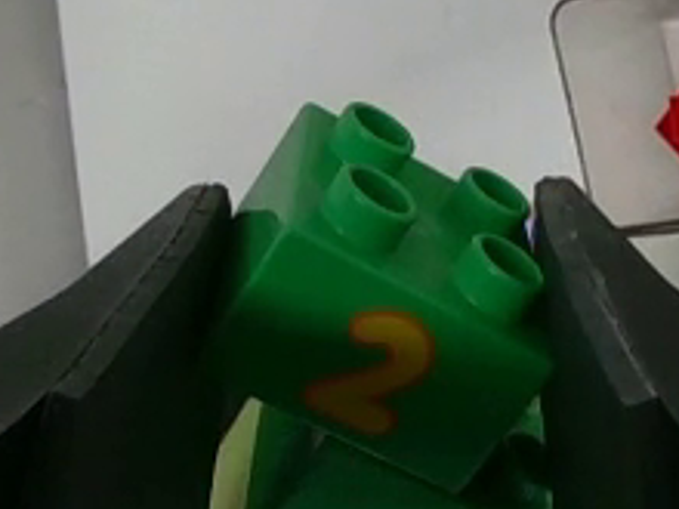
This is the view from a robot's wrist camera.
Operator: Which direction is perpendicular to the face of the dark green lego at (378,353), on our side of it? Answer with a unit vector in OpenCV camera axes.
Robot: (-0.09, 0.47, -0.88)
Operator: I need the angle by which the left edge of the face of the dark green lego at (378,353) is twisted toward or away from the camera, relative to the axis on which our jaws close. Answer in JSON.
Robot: {"direction": "away", "degrees": 1}
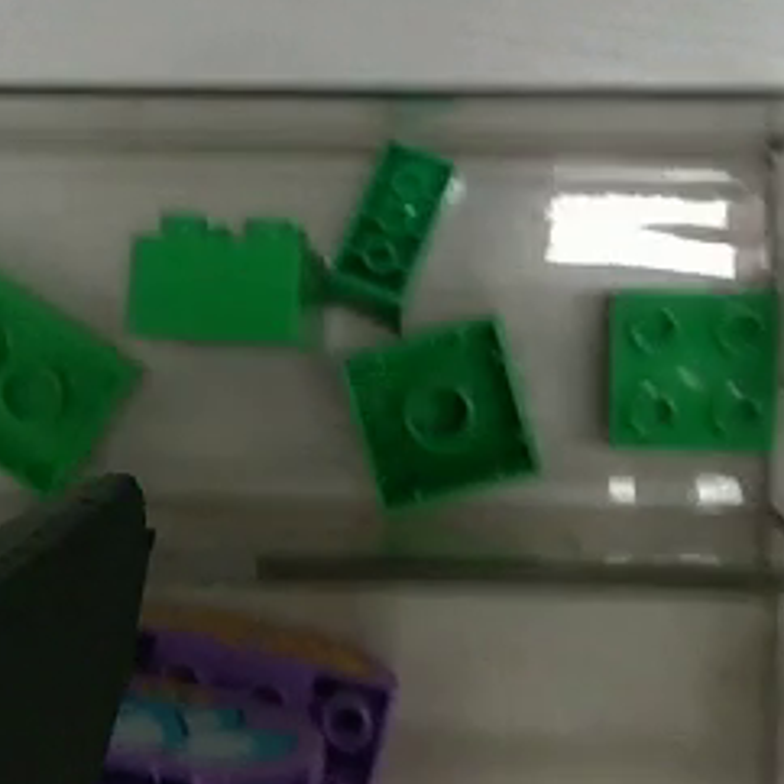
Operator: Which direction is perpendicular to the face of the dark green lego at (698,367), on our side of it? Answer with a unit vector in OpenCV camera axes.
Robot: (-0.08, 0.07, -0.99)
